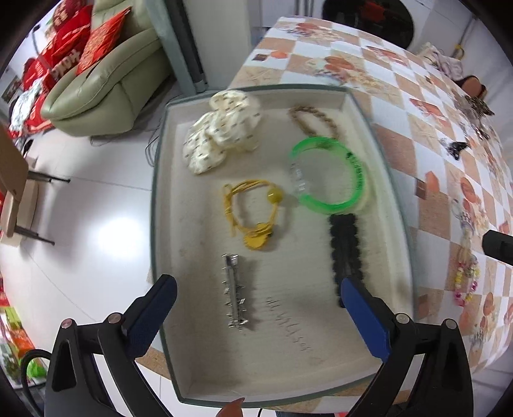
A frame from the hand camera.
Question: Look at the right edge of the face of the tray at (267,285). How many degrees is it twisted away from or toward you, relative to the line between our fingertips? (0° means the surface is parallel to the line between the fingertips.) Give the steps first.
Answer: Normal (right, down, forward): (-0.04, -0.31, -0.95)
Line between the fingertips: (1.00, 0.01, 0.00)
Result: toward by 2 degrees

